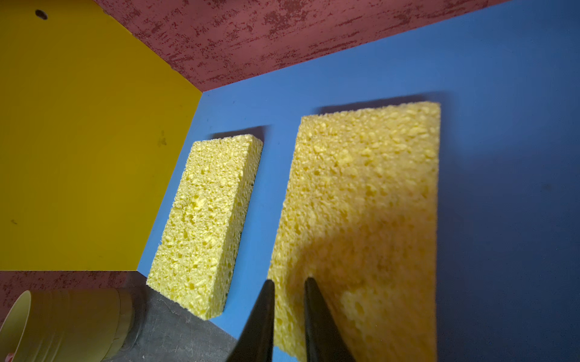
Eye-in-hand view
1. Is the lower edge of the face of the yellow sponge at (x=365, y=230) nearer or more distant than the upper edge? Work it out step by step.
Normal (right, down, forward): (-0.48, -0.34, -0.81)
Result: nearer
